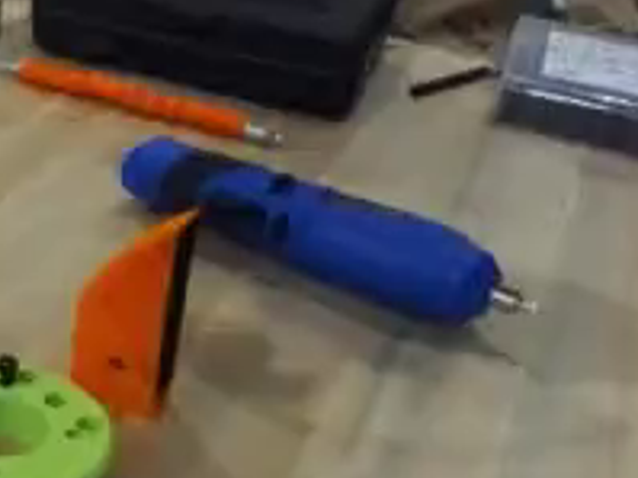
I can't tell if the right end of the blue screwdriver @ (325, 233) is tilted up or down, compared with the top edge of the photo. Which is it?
Down
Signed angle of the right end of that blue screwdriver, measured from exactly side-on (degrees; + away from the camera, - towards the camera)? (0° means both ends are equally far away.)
-21
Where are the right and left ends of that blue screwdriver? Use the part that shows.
(533, 311) and (124, 158)
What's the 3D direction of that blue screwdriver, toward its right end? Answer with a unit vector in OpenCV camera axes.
x=0.87, y=0.34, z=-0.36
